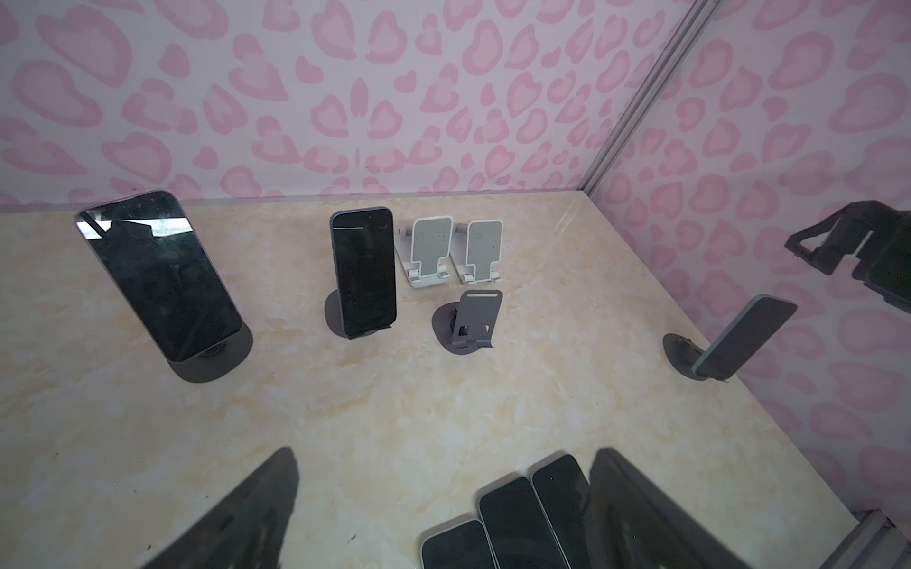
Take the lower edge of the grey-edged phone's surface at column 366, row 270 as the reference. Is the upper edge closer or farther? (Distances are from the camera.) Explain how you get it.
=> Normal (right, down, forward): [0.55, 0.39, -0.74]
Result: closer
